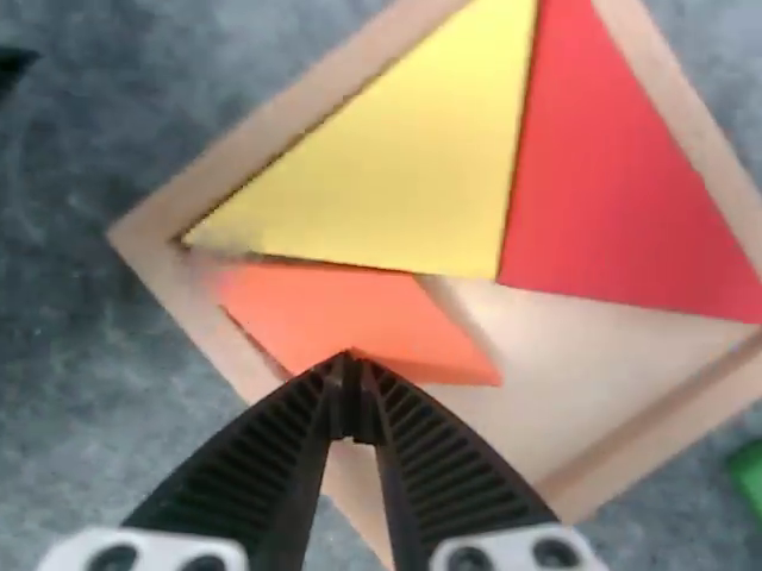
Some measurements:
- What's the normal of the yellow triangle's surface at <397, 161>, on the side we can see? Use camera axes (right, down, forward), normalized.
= x=0.03, y=0.16, z=-0.99
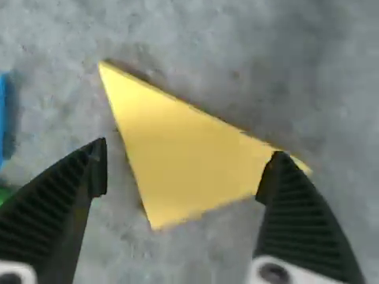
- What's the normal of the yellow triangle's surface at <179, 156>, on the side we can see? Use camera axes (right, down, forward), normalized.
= x=0.32, y=0.38, z=-0.87
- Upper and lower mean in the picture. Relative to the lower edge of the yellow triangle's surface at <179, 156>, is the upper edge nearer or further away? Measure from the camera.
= Nearer.
